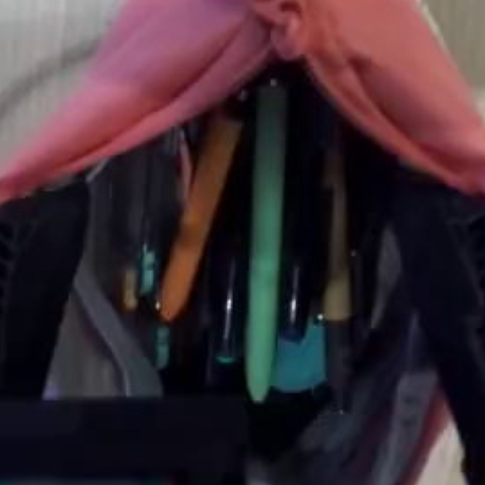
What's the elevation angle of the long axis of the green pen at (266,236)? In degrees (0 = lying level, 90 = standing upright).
0°
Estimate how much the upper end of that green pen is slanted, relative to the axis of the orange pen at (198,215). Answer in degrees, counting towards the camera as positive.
1
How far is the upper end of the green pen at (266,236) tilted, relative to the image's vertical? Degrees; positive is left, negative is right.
-2
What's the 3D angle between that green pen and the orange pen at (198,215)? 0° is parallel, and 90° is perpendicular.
15°
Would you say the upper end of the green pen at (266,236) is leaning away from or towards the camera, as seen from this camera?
towards
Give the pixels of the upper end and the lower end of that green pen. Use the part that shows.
(272,82) and (259,401)
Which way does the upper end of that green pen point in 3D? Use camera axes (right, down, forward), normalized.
(0.03, -0.93, -0.35)
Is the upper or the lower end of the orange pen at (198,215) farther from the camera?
lower
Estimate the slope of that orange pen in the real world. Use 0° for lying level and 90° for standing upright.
0°
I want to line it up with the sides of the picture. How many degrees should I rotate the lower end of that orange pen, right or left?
turn it 17° right
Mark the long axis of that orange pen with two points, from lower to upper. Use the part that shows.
(166,320) and (228,114)
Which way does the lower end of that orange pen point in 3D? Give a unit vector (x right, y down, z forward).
(-0.29, 0.89, 0.34)
